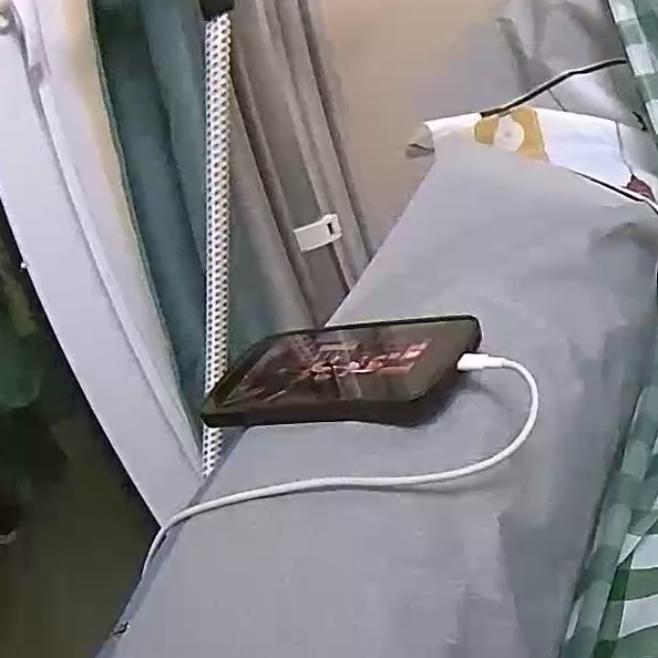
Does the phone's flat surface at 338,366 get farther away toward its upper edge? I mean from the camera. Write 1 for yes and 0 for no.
1

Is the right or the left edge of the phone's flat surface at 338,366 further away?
left

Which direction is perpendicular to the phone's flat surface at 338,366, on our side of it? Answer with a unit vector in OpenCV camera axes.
x=-0.35, y=-0.85, z=-0.41

